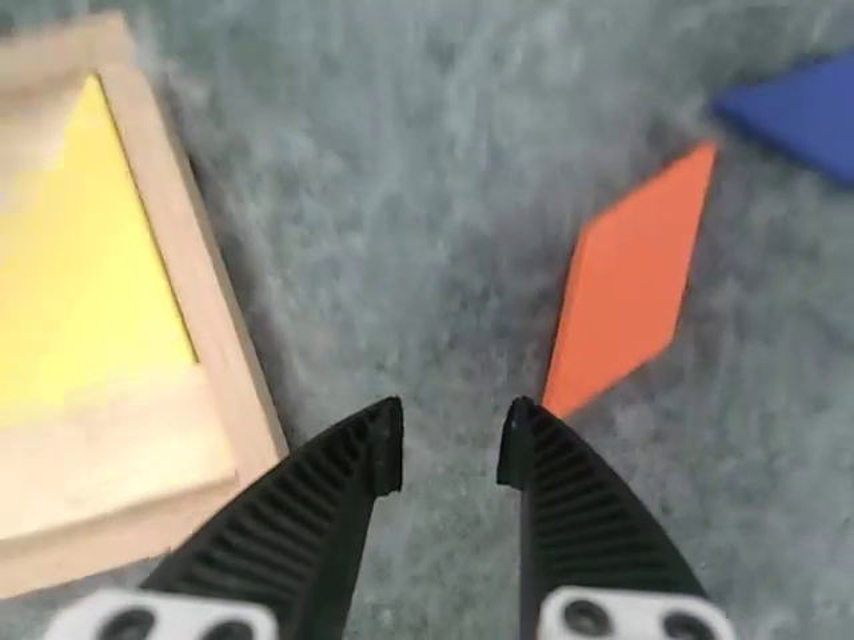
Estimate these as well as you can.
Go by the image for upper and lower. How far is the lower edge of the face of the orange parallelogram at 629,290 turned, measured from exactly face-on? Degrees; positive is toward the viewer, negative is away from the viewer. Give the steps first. Normal (right, down, forward): [0.03, 0.17, -0.98]
Result: -8
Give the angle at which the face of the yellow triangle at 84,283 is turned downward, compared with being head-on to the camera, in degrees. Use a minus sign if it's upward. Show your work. Normal (right, down, forward): [0.01, 0.17, -0.98]
Result: 8
